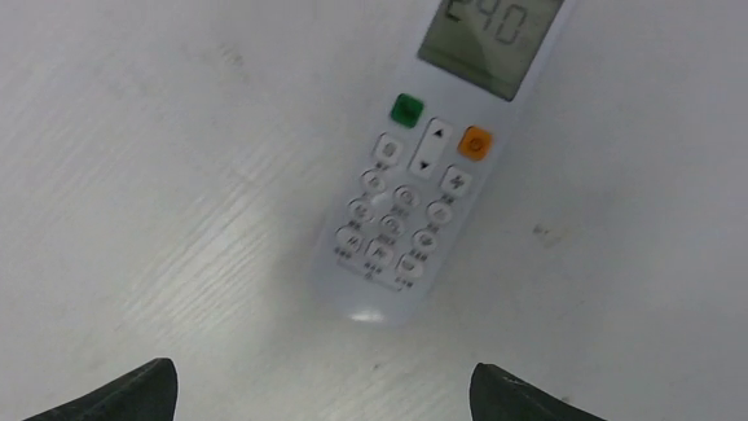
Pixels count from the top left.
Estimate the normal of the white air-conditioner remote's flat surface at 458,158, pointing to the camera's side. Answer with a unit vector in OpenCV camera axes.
(-0.03, 0.08, -1.00)
